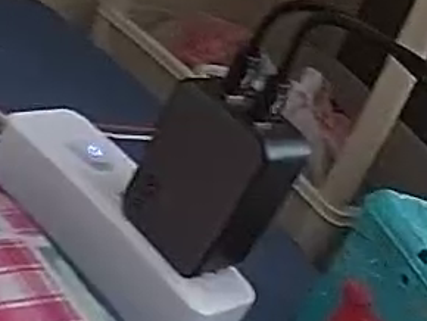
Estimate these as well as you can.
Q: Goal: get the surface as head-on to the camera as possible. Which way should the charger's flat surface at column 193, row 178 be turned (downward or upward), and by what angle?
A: turn it up by 11°
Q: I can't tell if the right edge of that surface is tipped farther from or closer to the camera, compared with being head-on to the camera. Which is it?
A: closer
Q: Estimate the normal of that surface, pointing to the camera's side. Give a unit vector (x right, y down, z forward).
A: x=-0.46, y=0.15, z=-0.87
